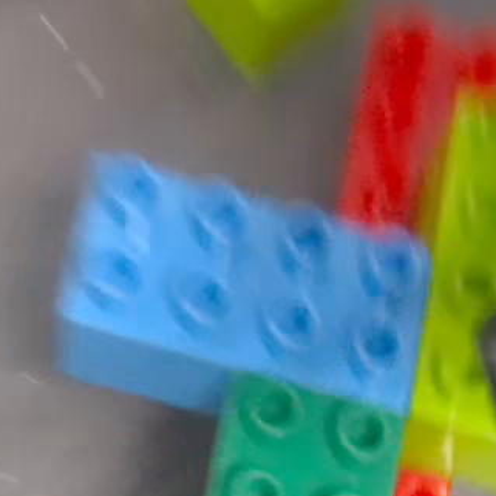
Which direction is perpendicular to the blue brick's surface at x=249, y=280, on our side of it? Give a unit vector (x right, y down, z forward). (0.18, -0.58, -0.79)
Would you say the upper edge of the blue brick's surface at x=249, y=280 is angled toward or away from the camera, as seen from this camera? Away from the camera
